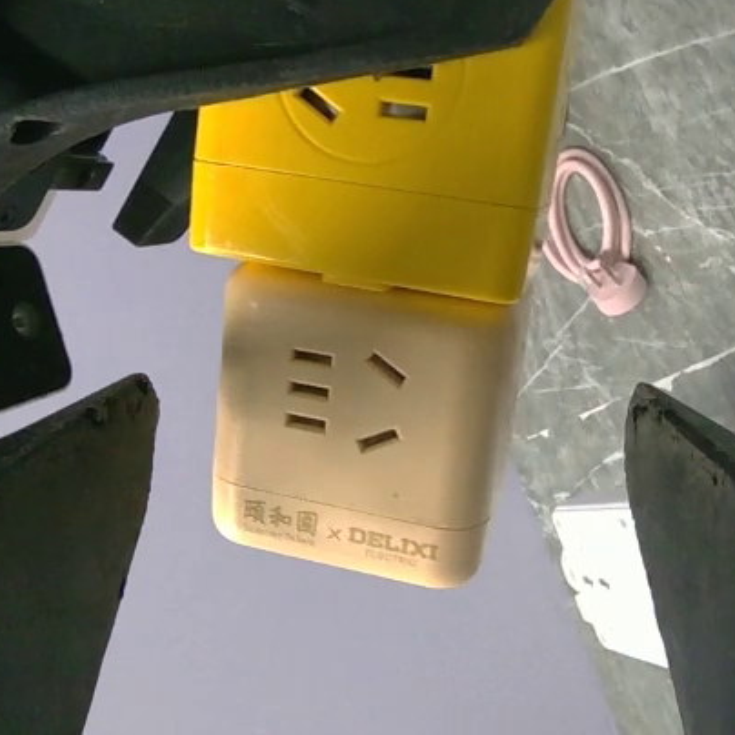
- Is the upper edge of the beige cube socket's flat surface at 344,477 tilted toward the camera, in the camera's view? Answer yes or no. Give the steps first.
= Normal (right, down, forward): (-0.29, 0.28, -0.92)
Result: yes
